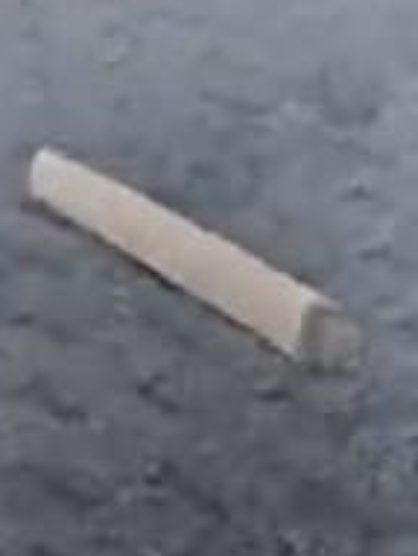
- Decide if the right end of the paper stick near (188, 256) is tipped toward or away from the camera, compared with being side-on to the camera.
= toward
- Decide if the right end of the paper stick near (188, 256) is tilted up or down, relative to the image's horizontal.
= down
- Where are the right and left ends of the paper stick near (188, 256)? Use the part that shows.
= (346, 354) and (27, 164)
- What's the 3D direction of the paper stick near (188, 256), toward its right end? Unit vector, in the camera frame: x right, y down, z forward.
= [0.48, 0.32, -0.82]
